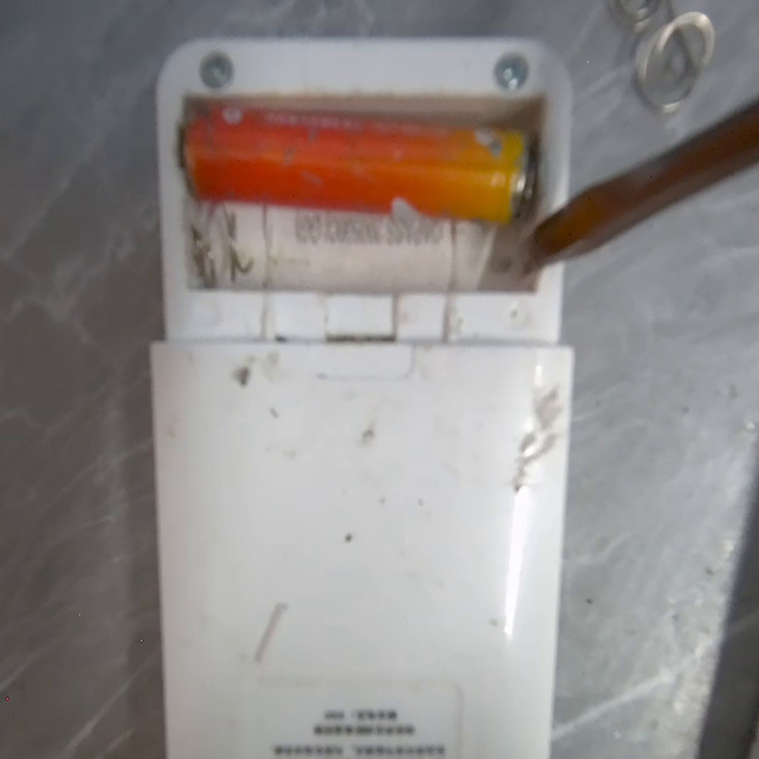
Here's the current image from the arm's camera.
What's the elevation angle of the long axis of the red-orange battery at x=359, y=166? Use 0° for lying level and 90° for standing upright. 6°
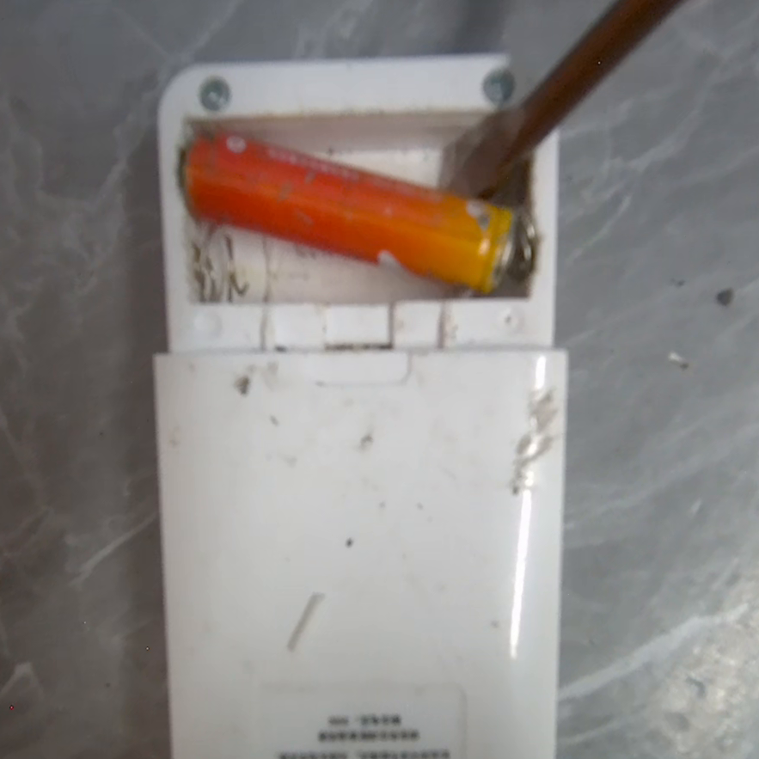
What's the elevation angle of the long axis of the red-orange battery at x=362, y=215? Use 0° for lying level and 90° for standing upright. 3°
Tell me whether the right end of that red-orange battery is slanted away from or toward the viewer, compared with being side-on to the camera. Toward the viewer
